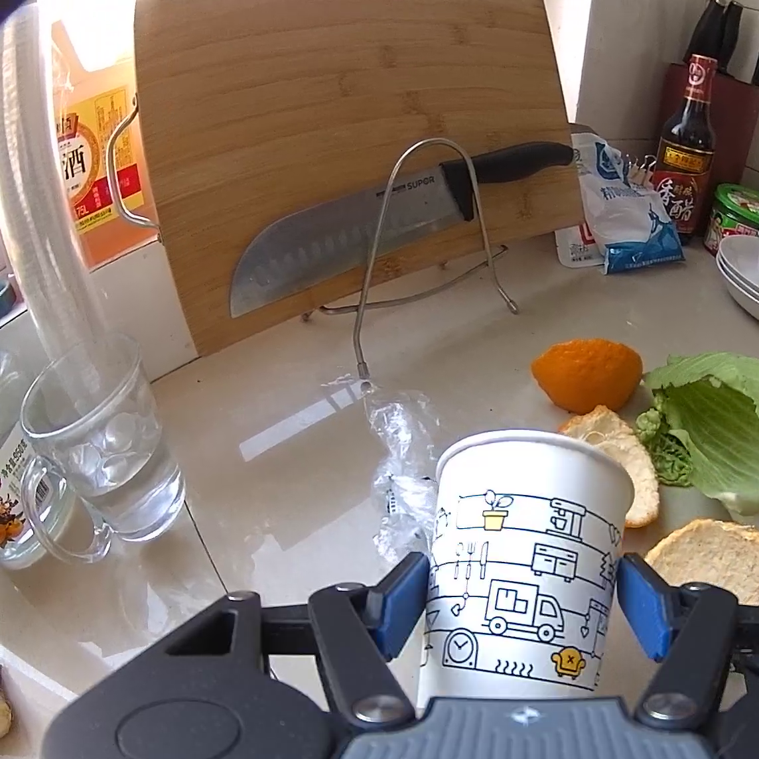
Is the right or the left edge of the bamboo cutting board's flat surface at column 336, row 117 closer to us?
left
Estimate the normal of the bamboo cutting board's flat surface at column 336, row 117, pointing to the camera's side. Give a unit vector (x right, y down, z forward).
x=0.45, y=0.13, z=-0.88
